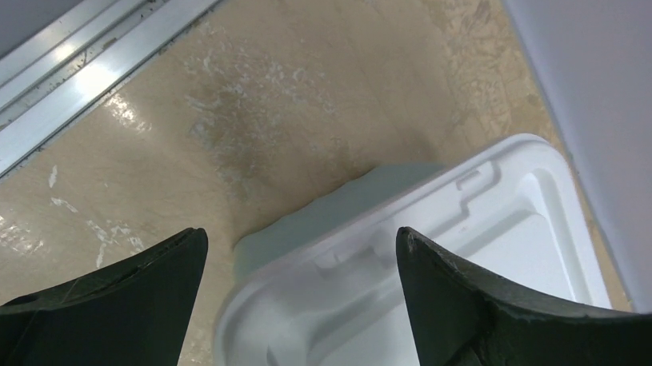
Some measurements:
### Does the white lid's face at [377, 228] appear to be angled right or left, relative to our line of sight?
Right.

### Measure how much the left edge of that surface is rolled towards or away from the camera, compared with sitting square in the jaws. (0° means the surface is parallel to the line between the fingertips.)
21 deg towards.

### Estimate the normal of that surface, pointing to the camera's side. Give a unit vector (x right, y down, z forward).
(0.39, 0.06, -0.92)

